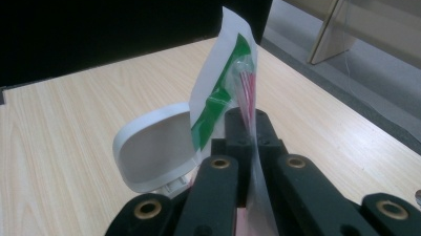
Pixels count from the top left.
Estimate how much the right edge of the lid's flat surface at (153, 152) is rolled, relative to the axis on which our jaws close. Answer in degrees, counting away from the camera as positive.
38

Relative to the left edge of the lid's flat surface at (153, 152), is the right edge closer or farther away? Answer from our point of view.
farther away

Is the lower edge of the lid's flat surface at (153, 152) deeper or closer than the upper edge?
deeper

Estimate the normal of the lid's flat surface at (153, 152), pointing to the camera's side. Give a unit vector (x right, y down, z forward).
x=0.58, y=0.61, z=-0.54

